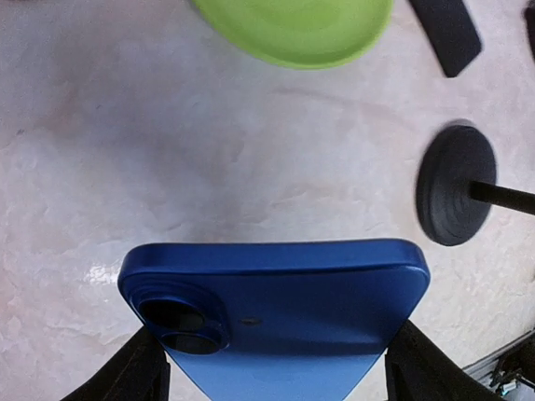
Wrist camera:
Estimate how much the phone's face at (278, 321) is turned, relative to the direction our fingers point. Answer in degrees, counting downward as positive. 9
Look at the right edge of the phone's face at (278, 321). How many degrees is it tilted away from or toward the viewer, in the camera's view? Away from the viewer by 5 deg.
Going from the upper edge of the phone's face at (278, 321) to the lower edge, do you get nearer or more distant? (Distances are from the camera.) More distant.
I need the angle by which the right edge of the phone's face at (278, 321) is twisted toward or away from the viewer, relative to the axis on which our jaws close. Away from the viewer by 1 deg.
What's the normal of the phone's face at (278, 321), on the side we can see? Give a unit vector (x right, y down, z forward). x=0.02, y=0.62, z=-0.78
